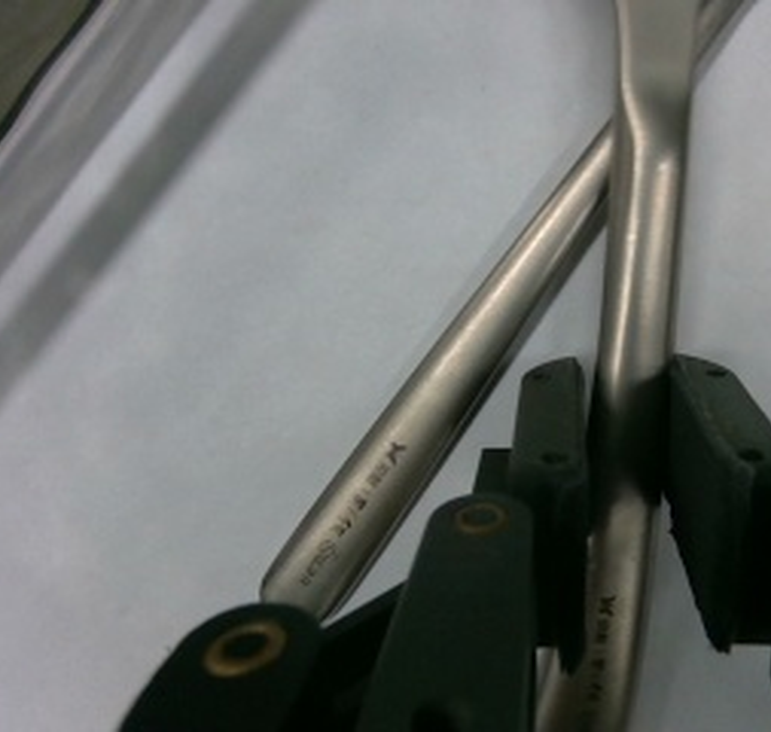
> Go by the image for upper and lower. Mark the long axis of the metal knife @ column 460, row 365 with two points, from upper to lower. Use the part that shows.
column 625, row 137 and column 284, row 612
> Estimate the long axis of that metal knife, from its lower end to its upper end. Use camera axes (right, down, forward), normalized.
[0.56, -0.81, -0.20]
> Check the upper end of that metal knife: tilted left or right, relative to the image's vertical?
right
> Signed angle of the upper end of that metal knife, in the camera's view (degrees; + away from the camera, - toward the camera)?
-9
